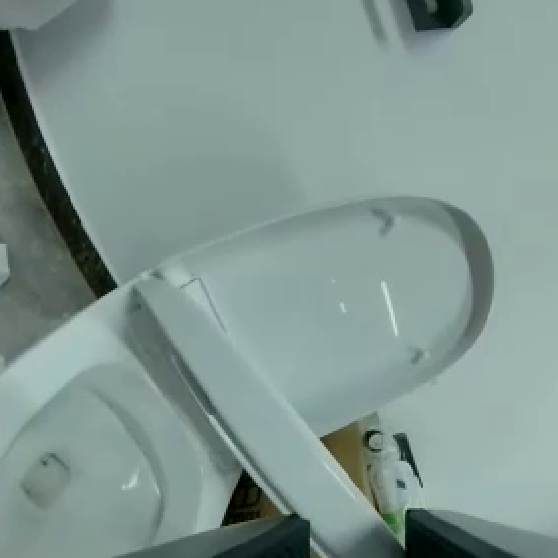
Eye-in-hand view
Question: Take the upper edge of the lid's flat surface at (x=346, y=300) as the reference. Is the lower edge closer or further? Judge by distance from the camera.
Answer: further

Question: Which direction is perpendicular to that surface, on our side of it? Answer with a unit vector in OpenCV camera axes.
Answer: (-0.02, 0.18, -0.98)

